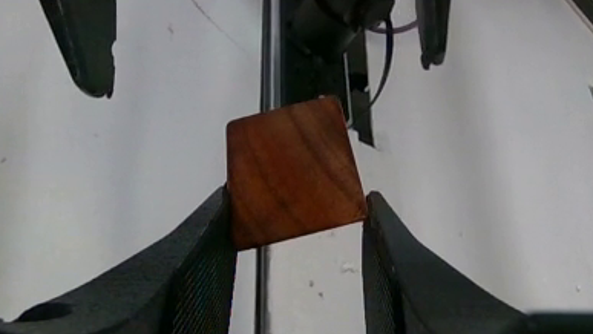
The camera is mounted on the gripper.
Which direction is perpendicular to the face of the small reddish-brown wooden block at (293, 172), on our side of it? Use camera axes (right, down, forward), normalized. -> x=-0.19, y=-0.65, z=-0.74
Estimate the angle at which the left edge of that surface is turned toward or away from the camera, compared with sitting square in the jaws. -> Away from the camera by 9 degrees
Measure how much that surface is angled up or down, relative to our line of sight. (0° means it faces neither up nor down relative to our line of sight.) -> Up by 41 degrees
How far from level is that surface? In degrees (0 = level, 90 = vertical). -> 38 degrees
